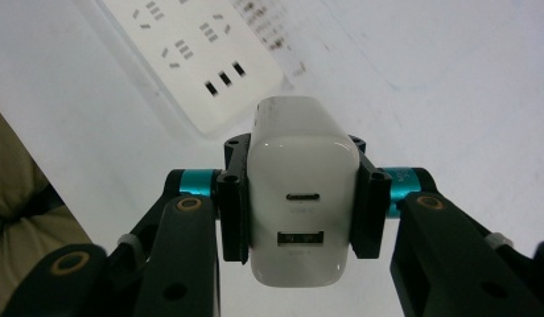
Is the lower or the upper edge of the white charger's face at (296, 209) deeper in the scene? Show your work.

Normal (right, down, forward): [0.02, 0.33, -0.94]
Result: The lower edge.

